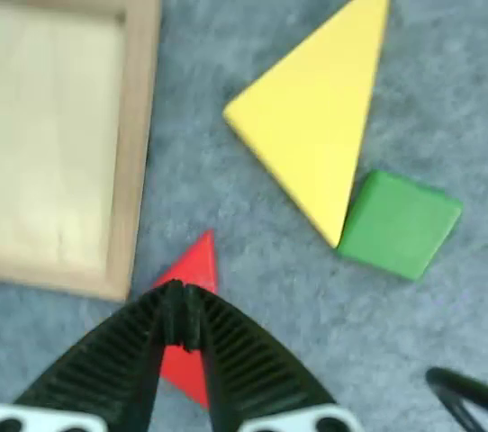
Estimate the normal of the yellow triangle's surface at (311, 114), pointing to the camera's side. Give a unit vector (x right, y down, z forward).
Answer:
[-0.01, 0.33, -0.95]
